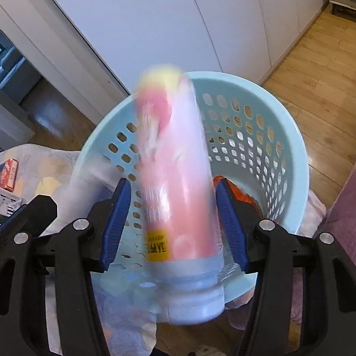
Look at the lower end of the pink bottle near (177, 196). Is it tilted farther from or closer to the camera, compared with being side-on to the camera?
Closer
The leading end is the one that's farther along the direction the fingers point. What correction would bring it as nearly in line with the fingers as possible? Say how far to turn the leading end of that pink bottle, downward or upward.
Turn it 51° down
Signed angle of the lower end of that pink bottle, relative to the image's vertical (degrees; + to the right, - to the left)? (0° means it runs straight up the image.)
8
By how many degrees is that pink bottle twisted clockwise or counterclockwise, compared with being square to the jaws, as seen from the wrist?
10° CCW
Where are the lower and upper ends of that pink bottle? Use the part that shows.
(195, 323) and (160, 66)
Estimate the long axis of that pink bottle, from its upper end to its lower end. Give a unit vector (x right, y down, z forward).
x=0.13, y=0.97, z=-0.22
